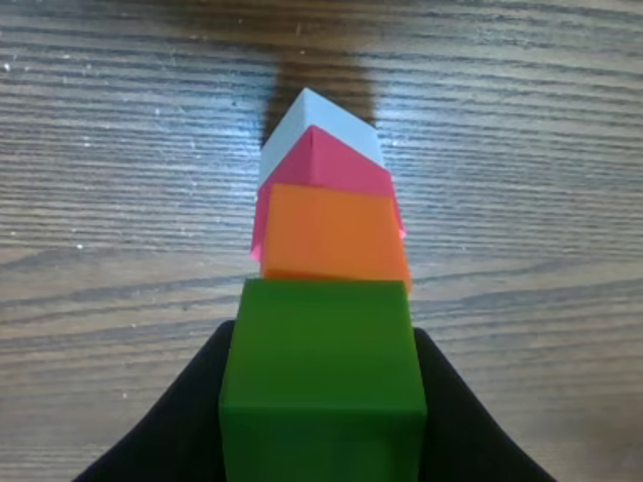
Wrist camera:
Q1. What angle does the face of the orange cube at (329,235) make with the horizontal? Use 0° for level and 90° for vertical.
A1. 87 deg

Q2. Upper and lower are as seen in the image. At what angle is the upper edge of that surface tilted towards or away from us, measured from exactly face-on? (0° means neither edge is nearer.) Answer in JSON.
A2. {"direction": "away", "degrees": 49}

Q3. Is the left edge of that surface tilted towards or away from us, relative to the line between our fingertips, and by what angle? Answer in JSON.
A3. {"direction": "towards", "degrees": 12}

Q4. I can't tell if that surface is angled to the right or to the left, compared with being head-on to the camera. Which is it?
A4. Right

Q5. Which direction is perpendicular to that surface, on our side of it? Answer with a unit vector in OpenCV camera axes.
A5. (0.15, -0.74, -0.66)

